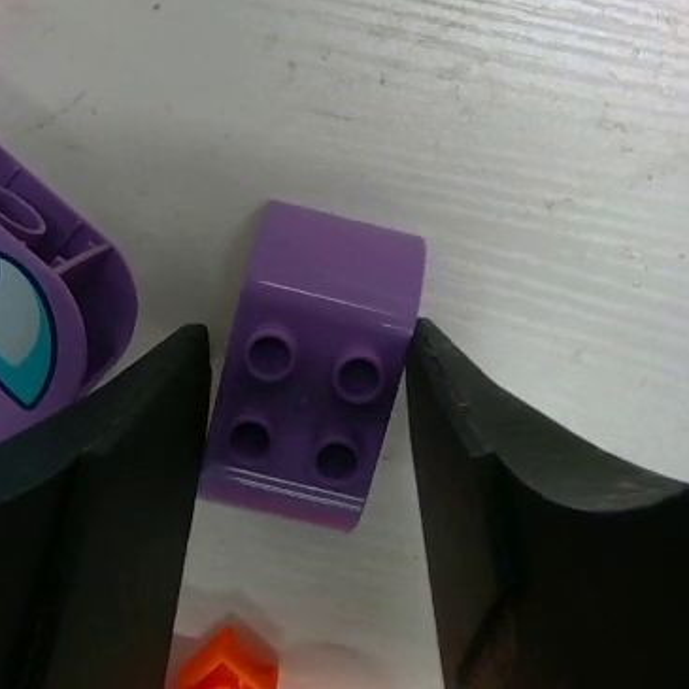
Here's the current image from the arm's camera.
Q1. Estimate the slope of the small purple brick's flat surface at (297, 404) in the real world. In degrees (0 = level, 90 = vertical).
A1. 3°.

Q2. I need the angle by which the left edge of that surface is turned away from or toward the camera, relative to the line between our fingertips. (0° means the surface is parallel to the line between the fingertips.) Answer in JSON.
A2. {"direction": "none", "degrees": 0}

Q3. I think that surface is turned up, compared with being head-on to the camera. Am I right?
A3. No.

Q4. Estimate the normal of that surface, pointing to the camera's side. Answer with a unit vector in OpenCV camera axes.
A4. x=0.00, y=0.34, z=-0.94

